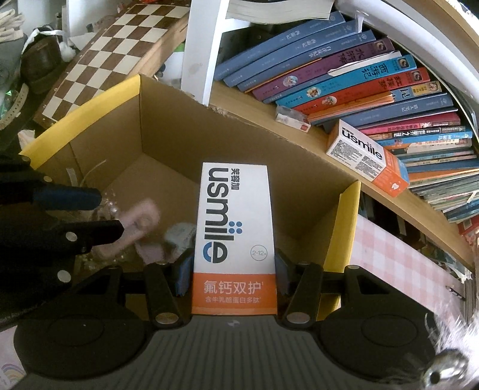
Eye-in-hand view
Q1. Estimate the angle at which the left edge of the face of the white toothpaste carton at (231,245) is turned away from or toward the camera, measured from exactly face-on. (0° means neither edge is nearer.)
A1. Toward by 4 deg

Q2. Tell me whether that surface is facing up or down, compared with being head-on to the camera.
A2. Up

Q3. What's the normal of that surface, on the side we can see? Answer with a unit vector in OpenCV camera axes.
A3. (0.10, -0.54, -0.83)

